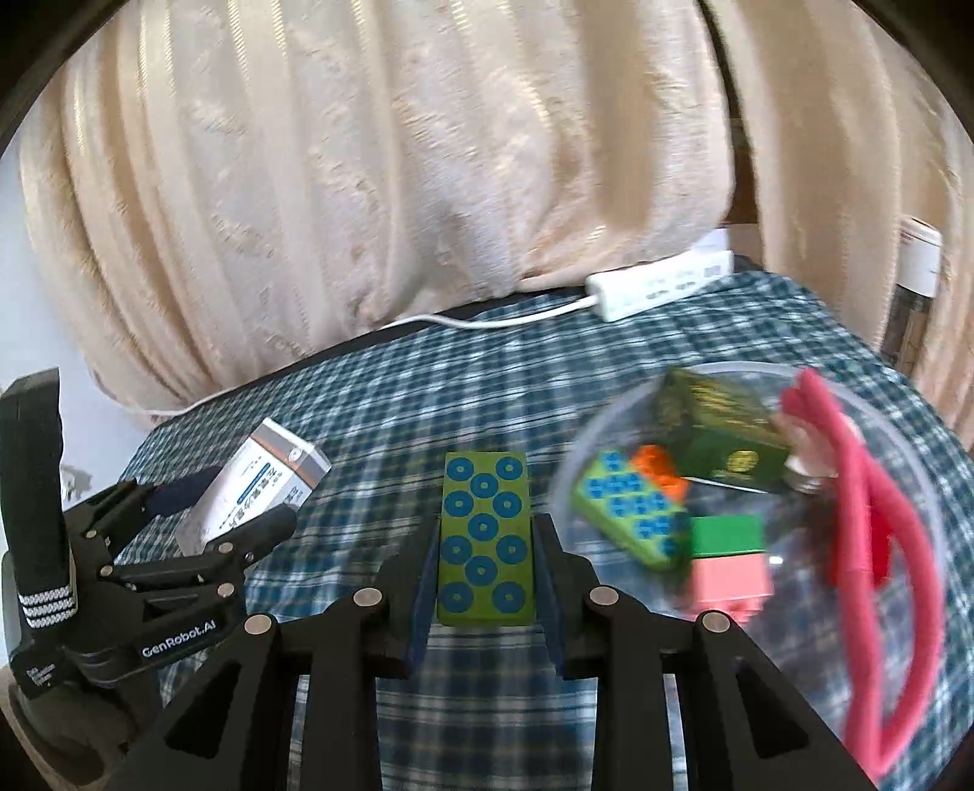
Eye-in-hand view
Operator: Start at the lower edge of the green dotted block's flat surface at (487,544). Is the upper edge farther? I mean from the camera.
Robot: Yes
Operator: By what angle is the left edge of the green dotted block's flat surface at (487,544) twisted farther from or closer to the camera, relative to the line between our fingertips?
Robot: Farther from the camera by 1 deg
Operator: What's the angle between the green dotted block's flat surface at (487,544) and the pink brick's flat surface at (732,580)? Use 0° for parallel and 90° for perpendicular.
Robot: 19 deg
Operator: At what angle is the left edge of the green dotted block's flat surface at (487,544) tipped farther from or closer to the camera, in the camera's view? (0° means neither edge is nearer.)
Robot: Farther from the camera by 2 deg
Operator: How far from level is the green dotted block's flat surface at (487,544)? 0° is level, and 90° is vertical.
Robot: 20 deg
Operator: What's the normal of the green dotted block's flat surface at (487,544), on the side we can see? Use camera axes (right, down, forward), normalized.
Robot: x=-0.03, y=-0.65, z=-0.76
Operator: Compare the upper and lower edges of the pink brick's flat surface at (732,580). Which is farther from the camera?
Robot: The upper edge
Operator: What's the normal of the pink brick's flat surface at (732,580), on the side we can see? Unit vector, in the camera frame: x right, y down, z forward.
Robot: x=-0.27, y=-0.77, z=-0.58
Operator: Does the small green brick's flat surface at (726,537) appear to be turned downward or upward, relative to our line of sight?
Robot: Upward
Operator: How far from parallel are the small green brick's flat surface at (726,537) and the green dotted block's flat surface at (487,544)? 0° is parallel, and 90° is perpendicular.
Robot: 19 deg
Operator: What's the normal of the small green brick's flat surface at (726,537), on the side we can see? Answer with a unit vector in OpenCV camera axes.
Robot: x=-0.24, y=-0.79, z=-0.57
